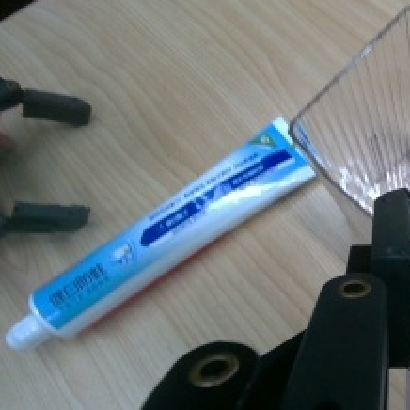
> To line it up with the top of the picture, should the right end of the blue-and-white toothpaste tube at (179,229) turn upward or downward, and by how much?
Turn it 34 degrees down.
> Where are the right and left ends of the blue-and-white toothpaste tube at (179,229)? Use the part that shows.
(302,144) and (9,345)
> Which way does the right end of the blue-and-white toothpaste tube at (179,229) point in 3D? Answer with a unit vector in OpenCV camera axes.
[0.80, -0.60, -0.04]
